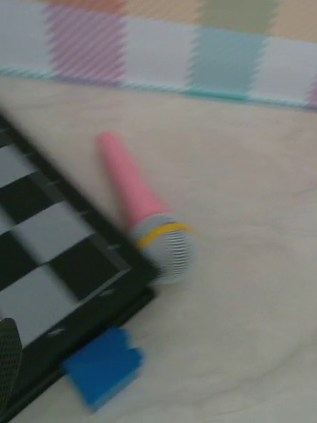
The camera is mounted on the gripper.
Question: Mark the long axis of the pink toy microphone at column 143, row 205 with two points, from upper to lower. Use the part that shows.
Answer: column 101, row 133 and column 183, row 276

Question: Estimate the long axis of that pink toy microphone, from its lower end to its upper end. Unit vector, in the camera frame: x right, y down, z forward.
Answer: (-0.38, -0.62, 0.69)

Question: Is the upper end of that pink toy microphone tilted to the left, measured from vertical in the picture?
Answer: yes

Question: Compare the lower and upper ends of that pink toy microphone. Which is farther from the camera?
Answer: the upper end

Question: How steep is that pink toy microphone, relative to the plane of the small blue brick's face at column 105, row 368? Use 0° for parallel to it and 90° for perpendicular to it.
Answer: 13 degrees

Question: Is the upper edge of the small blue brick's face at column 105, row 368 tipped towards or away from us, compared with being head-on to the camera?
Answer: away from us

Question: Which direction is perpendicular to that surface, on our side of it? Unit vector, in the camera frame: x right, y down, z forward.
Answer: (0.11, -0.60, -0.80)

